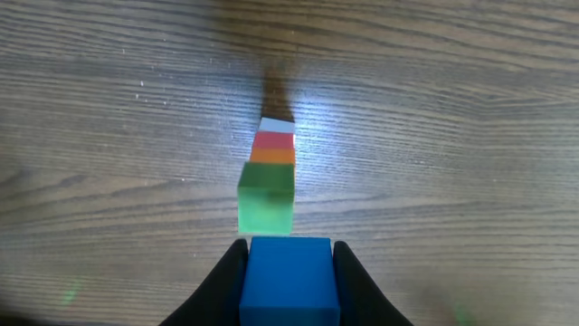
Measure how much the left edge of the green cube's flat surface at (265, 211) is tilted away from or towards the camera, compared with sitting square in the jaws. away by 3 deg
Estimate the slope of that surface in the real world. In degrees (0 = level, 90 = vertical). 8 deg
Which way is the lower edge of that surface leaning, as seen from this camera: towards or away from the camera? away
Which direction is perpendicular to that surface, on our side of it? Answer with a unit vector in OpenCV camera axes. (-0.06, 0.31, -0.95)
